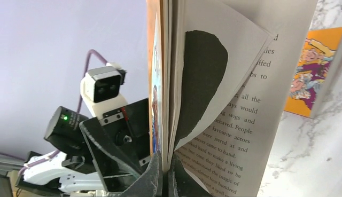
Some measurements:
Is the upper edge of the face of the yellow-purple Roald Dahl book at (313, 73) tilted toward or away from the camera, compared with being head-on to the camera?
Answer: away
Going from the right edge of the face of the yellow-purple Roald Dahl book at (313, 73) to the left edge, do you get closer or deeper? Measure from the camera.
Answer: deeper
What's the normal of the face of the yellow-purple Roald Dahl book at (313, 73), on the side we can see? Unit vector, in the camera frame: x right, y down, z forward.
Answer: (-0.92, -0.19, -0.35)
